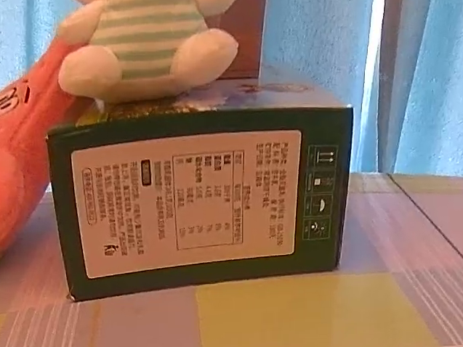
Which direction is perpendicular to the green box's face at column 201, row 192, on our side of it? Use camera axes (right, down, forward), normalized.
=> x=0.09, y=0.28, z=-0.96
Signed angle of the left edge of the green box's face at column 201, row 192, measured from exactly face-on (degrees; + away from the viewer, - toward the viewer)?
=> -2
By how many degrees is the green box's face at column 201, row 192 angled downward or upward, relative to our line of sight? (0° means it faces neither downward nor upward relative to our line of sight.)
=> 18° down
